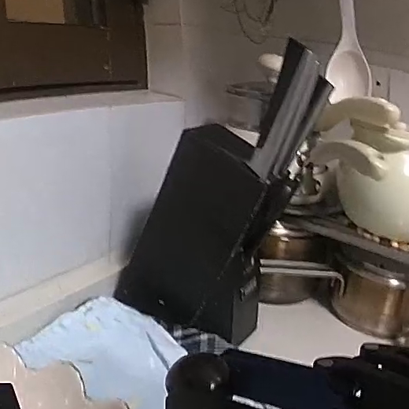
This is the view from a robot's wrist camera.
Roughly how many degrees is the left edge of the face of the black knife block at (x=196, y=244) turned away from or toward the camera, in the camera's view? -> 28° away from the camera
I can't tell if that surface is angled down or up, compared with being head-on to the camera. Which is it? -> Down
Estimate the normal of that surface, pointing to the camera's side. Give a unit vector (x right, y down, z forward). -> [-0.44, 0.22, -0.87]
